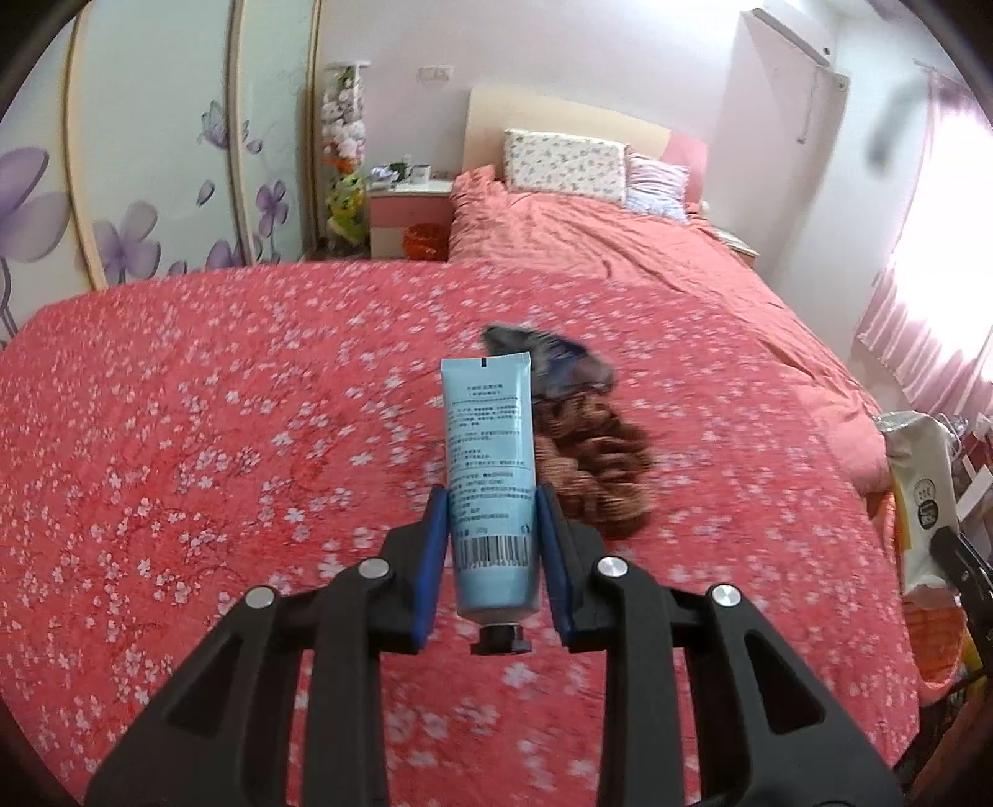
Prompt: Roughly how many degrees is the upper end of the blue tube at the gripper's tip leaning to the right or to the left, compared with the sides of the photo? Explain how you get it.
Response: Ends: upper (484, 355); lower (500, 653)
Result: left by 3 degrees

